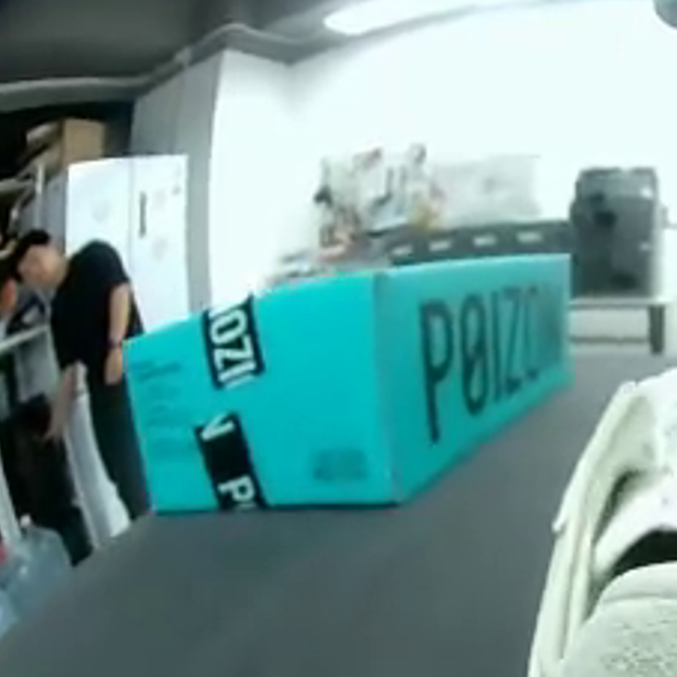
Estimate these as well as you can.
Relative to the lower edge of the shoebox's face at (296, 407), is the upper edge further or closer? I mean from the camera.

Closer

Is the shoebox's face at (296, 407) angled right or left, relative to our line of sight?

Left

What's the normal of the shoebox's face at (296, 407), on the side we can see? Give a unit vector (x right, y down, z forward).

(-0.57, 0.16, -0.81)

